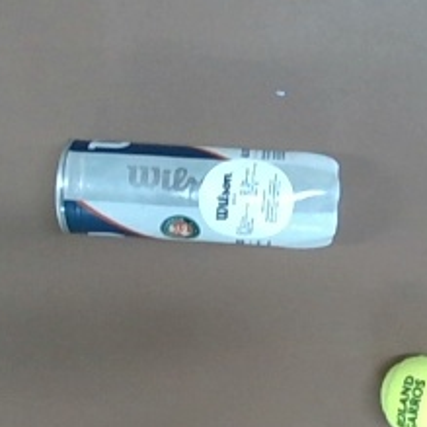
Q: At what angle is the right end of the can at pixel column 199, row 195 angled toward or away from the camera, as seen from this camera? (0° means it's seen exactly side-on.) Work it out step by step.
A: Ends: right column 339, row 203; left column 56, row 186
Axis, left to right (right, down, forward): x=1.00, y=0.06, z=-0.06
Result: Toward by 5 deg
